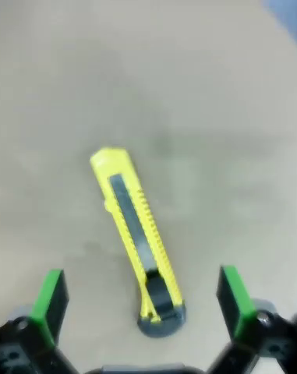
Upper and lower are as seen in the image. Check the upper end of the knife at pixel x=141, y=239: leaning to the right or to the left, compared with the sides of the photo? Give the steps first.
Ends: upper x=107, y=146; lower x=175, y=332
Result: Left.

